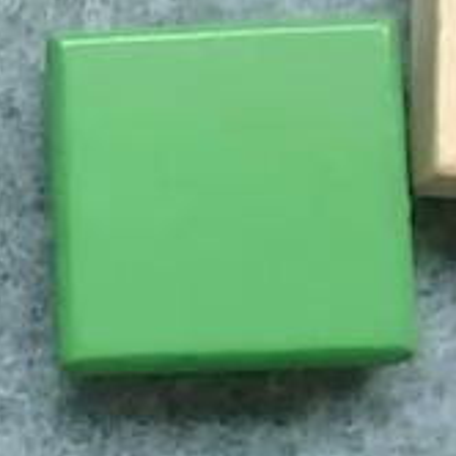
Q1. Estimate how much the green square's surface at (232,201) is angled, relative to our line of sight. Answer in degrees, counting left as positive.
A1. -10

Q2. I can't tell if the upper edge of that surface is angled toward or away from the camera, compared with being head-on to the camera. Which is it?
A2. away from the camera

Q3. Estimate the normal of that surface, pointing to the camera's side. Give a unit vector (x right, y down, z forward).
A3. [0.17, -0.22, -0.96]

